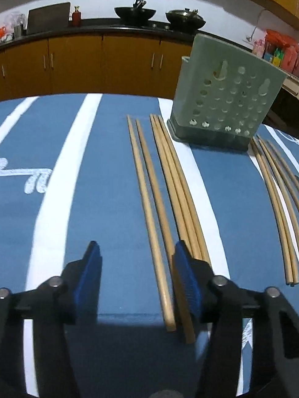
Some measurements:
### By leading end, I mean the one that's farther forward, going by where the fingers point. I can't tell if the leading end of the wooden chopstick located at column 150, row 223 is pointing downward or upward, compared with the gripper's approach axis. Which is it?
up

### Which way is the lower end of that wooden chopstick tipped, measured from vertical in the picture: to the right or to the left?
right

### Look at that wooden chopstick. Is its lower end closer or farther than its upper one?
closer

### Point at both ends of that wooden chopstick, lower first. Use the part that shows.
column 171, row 331 and column 127, row 115

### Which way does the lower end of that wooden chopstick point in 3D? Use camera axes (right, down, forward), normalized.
[0.17, 0.79, -0.59]

